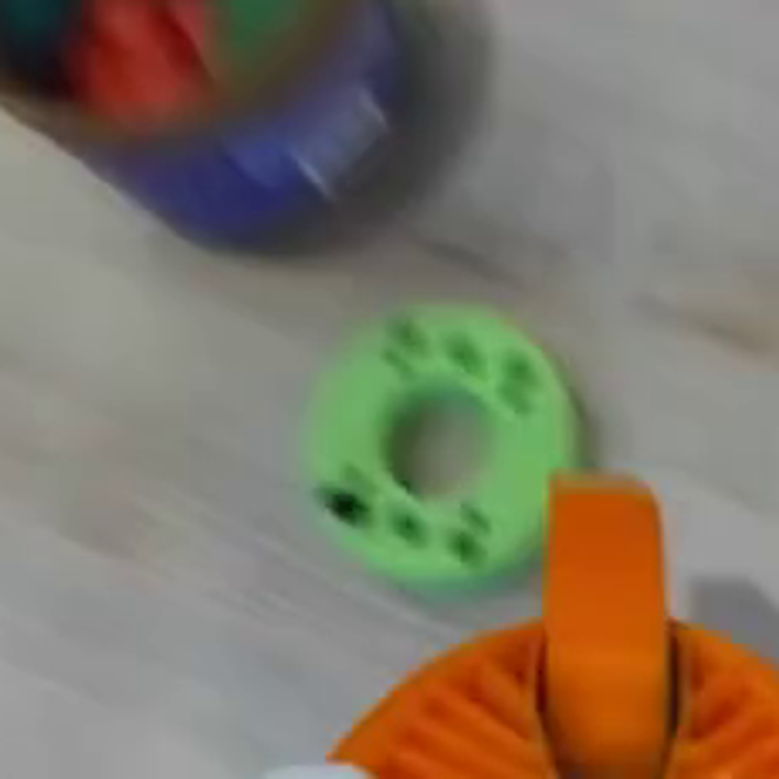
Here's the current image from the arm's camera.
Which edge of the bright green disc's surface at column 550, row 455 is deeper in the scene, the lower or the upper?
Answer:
upper
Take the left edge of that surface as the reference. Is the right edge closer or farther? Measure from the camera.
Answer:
closer
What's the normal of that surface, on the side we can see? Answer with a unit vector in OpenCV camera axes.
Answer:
(-0.29, -0.29, -0.91)
